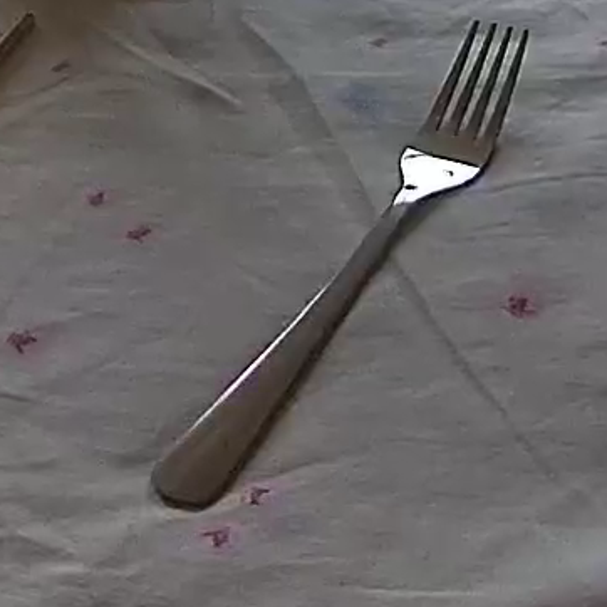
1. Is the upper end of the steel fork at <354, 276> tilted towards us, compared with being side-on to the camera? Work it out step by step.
Ends: upper <523, 29>; lower <164, 503>
Axis, lower to upper (right, down, forward): x=0.50, y=-0.67, z=0.55
Result: nope
